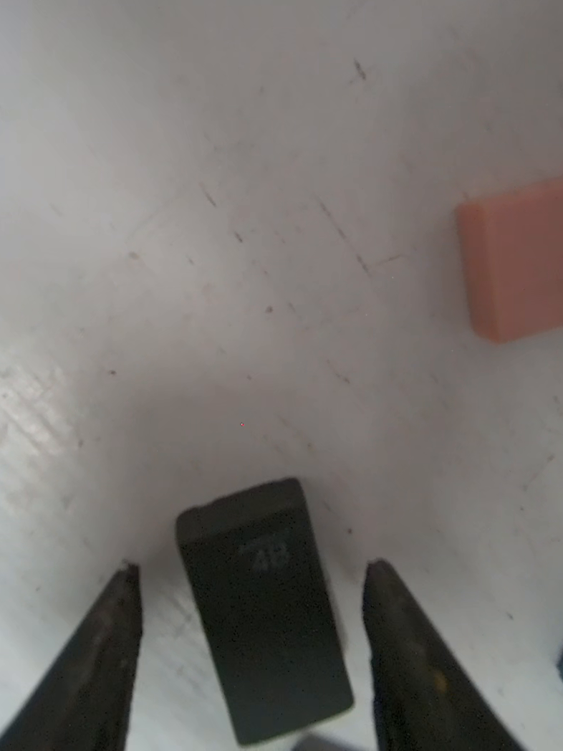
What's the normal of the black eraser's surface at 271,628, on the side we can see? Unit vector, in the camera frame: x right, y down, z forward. (0.17, 0.27, -0.95)
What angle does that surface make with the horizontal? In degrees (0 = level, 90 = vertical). 2 degrees.
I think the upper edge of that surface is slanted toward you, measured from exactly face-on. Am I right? Yes.
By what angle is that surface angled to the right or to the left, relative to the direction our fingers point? Right by 6 degrees.
